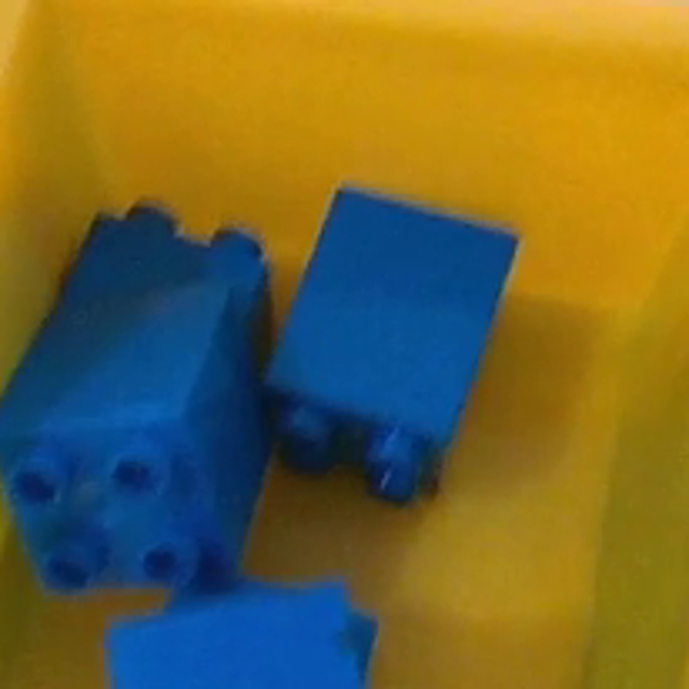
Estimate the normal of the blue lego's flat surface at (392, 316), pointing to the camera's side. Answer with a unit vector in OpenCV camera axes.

x=0.02, y=-0.39, z=-0.92

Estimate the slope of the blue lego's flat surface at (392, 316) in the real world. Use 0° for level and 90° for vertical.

2°.

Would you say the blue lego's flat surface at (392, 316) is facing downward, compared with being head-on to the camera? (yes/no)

No.

